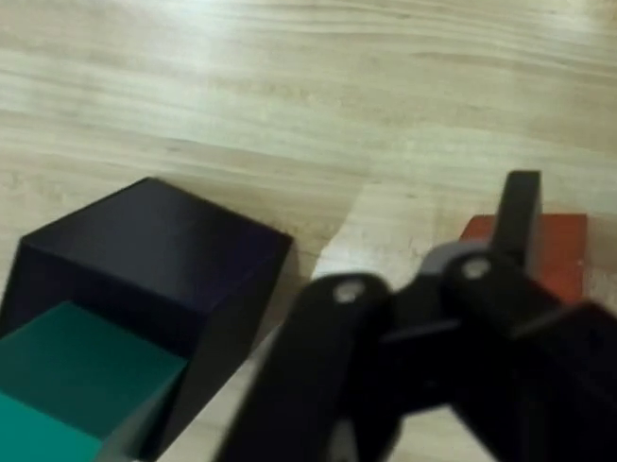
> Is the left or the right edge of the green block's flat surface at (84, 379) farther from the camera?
The right edge.
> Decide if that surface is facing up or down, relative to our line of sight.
Up.
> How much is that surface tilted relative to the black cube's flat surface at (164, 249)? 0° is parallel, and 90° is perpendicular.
8°.
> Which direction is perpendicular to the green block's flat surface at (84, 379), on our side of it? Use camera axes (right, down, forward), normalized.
x=0.41, y=-0.78, z=-0.48
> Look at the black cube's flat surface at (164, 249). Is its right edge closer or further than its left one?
Further.
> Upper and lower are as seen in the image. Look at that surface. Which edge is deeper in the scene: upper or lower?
The upper edge.
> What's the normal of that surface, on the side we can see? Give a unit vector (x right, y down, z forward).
x=0.27, y=-0.83, z=-0.49
